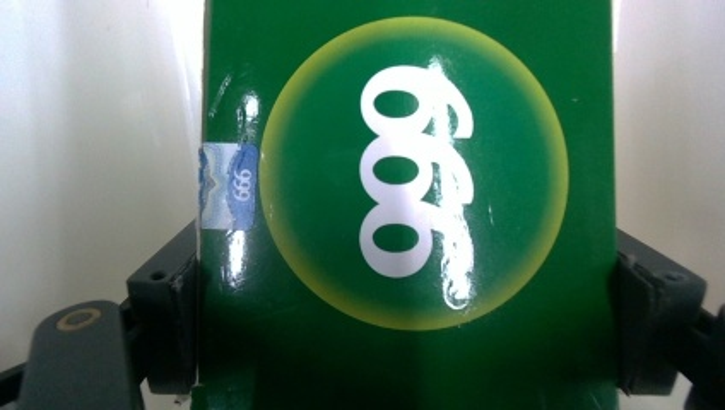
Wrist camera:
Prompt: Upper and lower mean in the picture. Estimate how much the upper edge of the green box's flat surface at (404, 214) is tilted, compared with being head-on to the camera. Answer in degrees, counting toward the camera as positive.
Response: 2

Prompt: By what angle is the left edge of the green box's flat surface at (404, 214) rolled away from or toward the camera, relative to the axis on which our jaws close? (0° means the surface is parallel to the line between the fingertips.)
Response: Toward by 1°.

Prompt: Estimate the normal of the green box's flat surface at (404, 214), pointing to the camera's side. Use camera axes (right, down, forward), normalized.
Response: [0.02, 0.01, -1.00]

